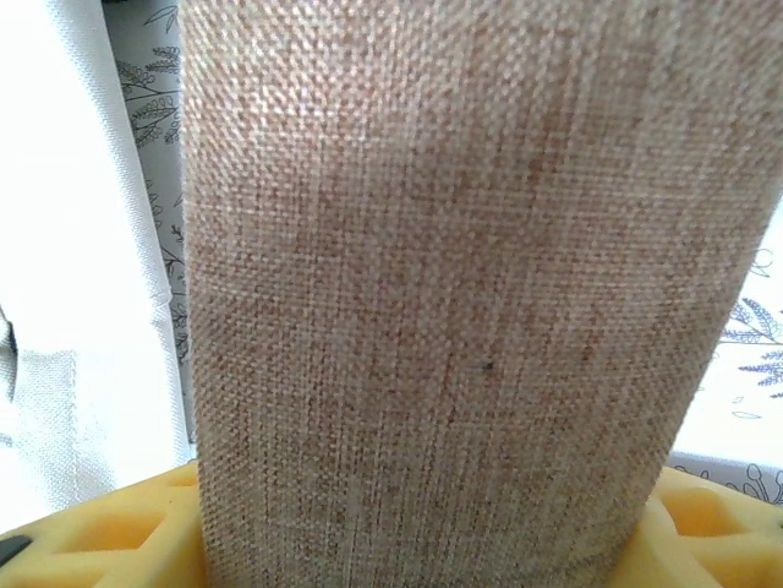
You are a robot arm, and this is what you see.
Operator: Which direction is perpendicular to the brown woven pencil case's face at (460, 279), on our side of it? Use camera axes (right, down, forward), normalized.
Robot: (-0.04, 0.28, -0.96)
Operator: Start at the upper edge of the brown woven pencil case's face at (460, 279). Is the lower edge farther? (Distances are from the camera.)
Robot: Yes.
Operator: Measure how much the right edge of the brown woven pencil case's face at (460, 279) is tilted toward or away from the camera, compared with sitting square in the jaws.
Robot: 2 deg toward.
